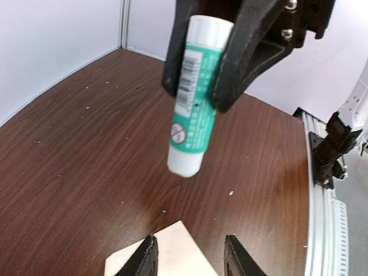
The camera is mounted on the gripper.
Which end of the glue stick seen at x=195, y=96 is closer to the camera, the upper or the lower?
upper

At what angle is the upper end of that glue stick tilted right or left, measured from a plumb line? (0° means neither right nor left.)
left by 7 degrees

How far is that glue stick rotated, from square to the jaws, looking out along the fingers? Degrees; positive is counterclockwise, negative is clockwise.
-8

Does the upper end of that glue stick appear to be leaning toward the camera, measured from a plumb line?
no

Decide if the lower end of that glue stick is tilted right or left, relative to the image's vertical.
left

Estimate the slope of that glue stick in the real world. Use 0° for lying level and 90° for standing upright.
70 degrees

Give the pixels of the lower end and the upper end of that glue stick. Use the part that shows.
x=182, y=176 and x=208, y=16

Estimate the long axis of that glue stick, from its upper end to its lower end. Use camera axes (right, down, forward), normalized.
x=-0.13, y=0.88, z=0.46

